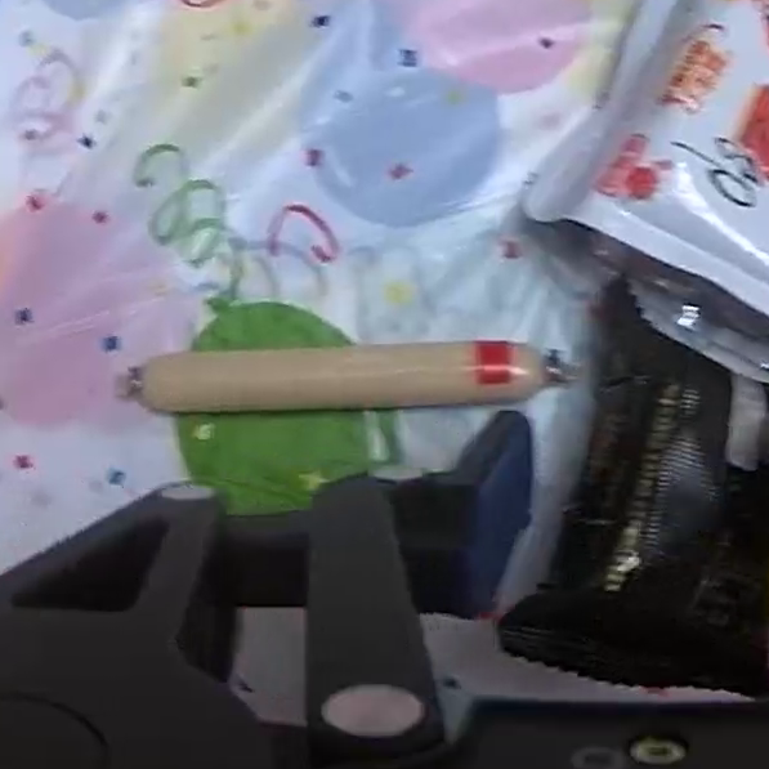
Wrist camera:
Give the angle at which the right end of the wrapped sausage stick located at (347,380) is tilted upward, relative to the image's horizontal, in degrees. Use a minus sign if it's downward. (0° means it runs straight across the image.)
2
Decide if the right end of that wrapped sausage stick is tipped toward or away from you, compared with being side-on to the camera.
toward me
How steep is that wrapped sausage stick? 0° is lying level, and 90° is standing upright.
2 deg
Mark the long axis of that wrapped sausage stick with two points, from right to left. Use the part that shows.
(569,369) and (128,385)
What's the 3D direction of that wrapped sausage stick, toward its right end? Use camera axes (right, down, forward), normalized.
[0.99, -0.05, -0.13]
